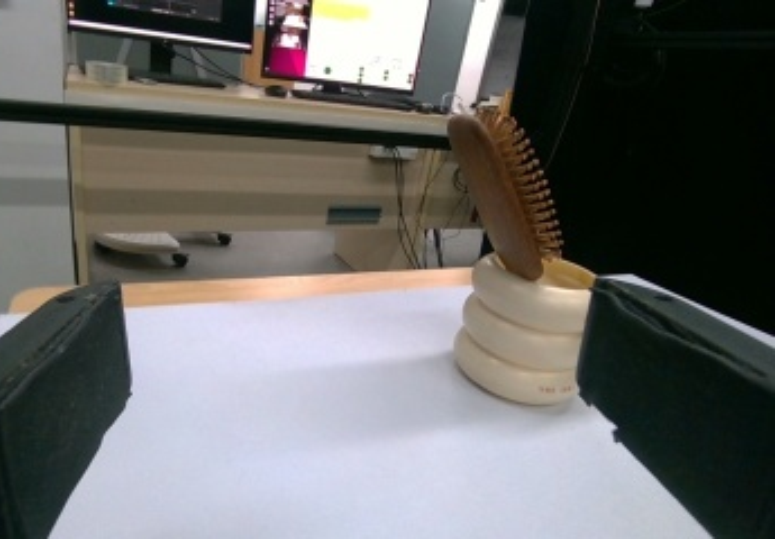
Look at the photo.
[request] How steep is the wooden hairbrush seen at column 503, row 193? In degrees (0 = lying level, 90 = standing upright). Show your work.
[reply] Ends: upper column 470, row 108; lower column 535, row 279
Axis, lower to upper (right, down, forward): x=-0.40, y=-0.84, z=-0.36
Up: x=0.19, y=-0.92, z=-0.34
Result: 55°.
